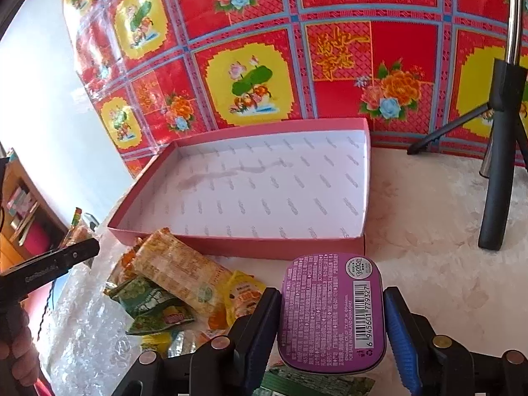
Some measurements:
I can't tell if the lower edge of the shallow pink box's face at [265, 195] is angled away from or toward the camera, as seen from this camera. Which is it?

toward

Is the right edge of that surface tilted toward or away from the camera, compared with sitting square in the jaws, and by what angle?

toward by 6°

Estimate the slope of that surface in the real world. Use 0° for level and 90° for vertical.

1°

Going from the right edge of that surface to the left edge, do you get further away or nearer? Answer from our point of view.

further away

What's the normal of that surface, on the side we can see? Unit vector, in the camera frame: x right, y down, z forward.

(-0.29, -0.71, -0.64)

